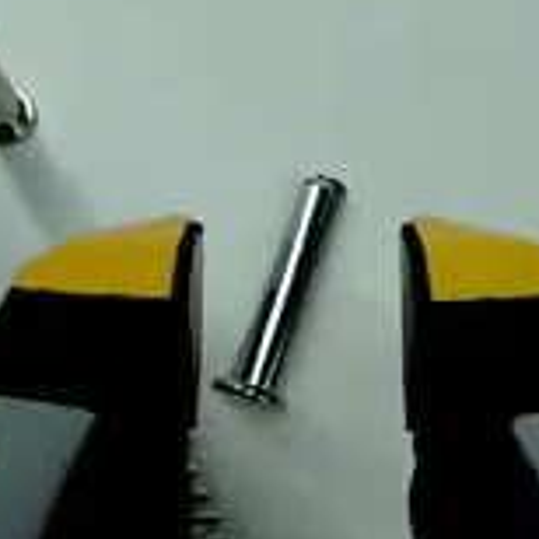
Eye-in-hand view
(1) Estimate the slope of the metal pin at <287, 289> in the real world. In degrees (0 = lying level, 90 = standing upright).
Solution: 4 deg
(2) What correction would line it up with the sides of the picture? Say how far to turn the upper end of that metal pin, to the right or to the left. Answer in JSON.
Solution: {"turn": "left", "degrees": 20}
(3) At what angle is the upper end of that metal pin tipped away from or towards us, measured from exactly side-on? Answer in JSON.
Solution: {"direction": "away", "degrees": 17}
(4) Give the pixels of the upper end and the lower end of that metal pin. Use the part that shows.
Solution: <326, 176> and <245, 400>
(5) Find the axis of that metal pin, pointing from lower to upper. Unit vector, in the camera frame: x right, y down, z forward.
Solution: (0.32, -0.90, 0.30)
